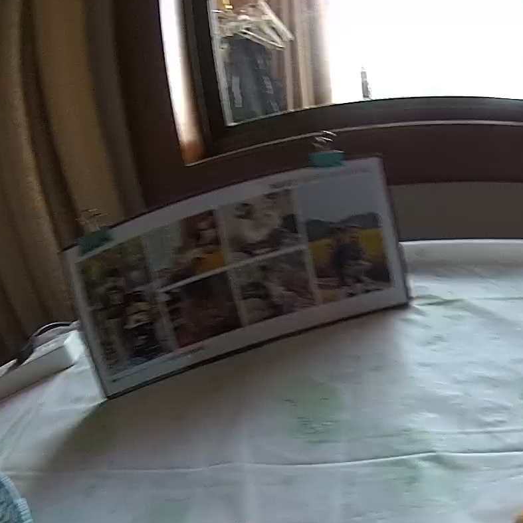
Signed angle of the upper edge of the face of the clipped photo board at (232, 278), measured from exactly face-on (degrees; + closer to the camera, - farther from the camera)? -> 0
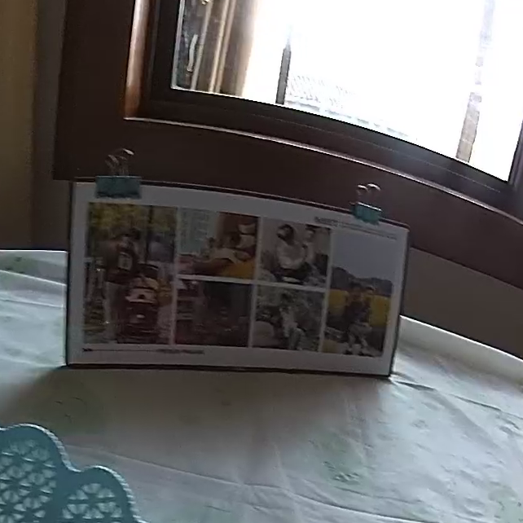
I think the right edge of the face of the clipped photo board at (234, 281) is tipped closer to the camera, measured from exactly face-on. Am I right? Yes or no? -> no
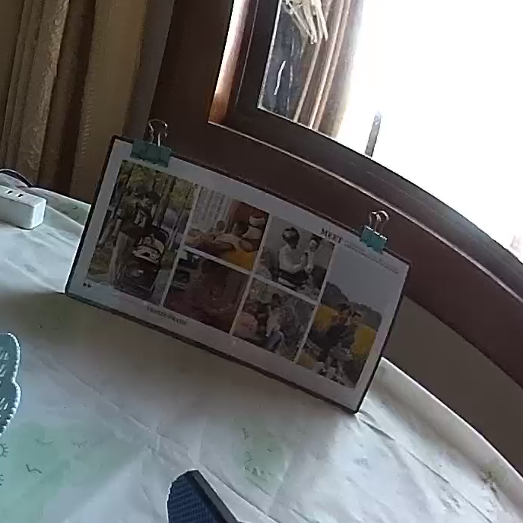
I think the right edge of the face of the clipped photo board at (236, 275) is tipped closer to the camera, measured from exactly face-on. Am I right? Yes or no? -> no
